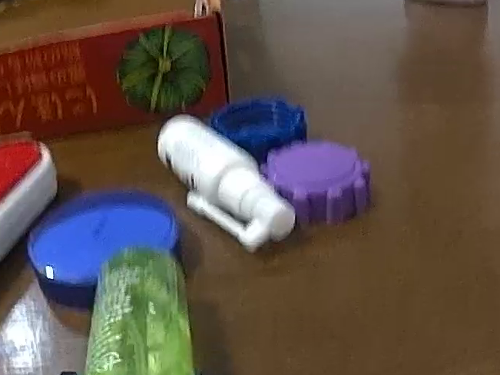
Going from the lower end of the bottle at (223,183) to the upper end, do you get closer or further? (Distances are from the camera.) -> further
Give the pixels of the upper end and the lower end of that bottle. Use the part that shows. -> (165,124) and (280,243)
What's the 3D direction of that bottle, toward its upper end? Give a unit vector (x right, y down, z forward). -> [-0.53, -0.53, 0.66]
